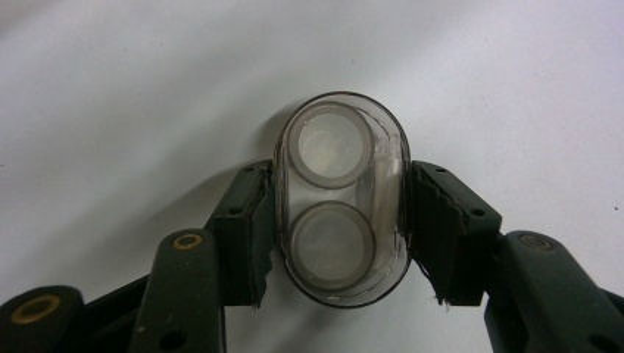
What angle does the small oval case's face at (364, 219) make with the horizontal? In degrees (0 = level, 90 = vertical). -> 3 deg
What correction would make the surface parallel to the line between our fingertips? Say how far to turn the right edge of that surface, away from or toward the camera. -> Turn it toward the camera by 7 deg
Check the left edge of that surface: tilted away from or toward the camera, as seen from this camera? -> Toward
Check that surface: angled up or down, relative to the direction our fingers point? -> Up
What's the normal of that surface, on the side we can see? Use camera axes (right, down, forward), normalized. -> x=0.13, y=-0.04, z=-0.99
